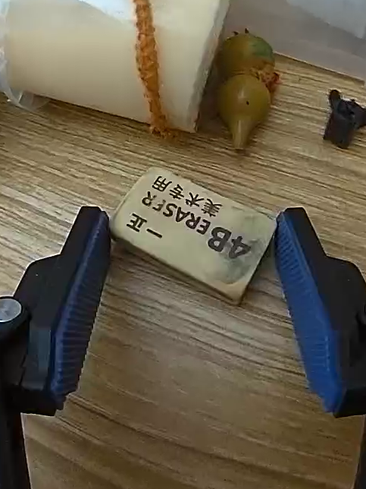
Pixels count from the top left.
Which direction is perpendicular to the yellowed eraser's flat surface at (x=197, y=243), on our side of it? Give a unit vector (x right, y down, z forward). x=-0.01, y=-0.17, z=-0.99
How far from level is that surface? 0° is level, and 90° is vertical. 12°.
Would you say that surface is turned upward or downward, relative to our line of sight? Upward.
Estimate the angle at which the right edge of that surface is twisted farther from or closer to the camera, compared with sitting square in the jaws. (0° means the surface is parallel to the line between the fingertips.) 0°.
